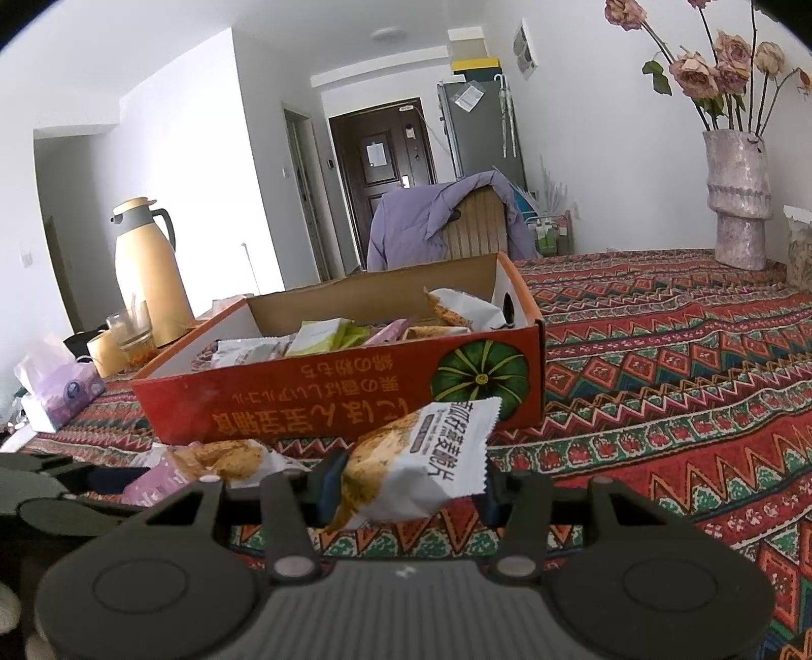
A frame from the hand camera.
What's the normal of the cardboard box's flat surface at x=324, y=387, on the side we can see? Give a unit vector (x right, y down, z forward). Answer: (-0.11, 0.41, -0.91)
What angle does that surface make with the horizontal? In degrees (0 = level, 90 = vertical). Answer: 88 deg
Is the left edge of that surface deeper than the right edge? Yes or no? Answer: yes
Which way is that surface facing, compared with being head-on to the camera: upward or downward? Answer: down
